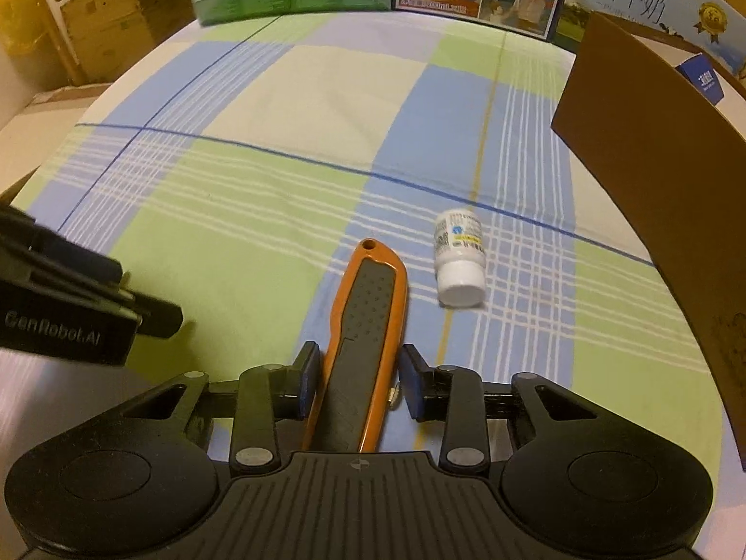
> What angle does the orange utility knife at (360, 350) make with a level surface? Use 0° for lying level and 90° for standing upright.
7 deg.
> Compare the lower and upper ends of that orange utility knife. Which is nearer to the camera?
Lower.
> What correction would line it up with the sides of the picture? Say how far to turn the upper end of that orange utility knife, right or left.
Turn it 12 deg left.
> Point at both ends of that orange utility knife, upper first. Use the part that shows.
(383, 241) and (336, 457)
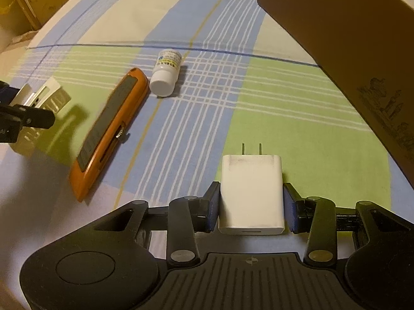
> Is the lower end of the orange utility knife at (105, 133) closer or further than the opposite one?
Closer.
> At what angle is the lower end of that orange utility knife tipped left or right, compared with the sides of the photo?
31 deg left.
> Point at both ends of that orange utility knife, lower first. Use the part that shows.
(72, 197) and (146, 74)
